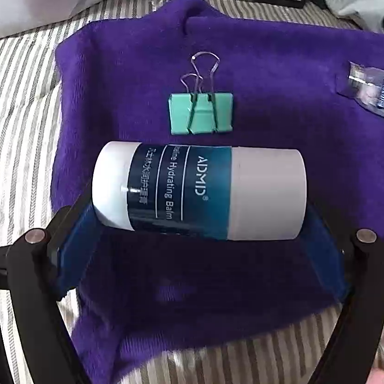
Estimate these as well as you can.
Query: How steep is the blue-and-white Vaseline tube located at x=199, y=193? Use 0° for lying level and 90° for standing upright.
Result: 9 degrees
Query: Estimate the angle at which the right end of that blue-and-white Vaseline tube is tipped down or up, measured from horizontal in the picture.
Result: down by 3 degrees
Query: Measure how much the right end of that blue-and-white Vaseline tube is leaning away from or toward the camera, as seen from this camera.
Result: toward the camera by 2 degrees
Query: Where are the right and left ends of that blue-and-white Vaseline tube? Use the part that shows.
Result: x=306, y=195 and x=92, y=183
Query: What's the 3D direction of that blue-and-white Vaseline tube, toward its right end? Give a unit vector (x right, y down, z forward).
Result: x=1.00, y=0.06, z=-0.06
